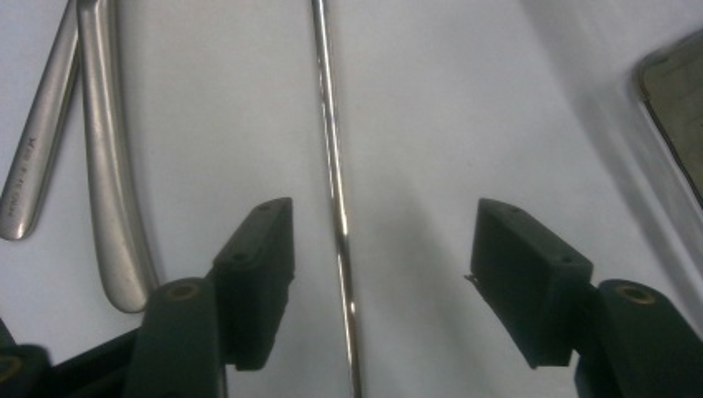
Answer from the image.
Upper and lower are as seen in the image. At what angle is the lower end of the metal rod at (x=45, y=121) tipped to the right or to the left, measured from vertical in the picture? To the left by 14°.
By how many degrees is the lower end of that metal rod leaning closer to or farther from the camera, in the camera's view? Farther from the camera by 1°.
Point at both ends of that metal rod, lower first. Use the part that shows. (x=16, y=240) and (x=75, y=1)
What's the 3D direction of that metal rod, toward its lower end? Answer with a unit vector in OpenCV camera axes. x=-0.25, y=0.97, z=0.01
